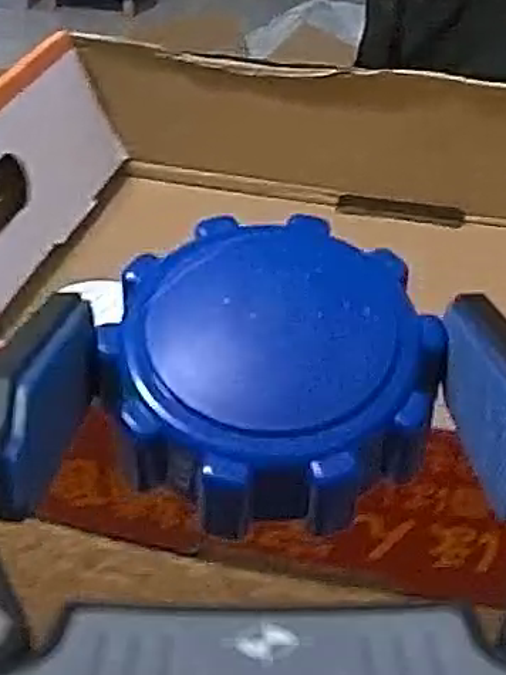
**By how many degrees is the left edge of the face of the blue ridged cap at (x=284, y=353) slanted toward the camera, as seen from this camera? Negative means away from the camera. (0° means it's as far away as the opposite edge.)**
5

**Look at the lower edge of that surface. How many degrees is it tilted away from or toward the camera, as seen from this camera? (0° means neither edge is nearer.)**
Toward the camera by 33 deg.

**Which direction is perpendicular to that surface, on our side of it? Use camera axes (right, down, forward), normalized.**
x=0.05, y=-0.55, z=-0.83

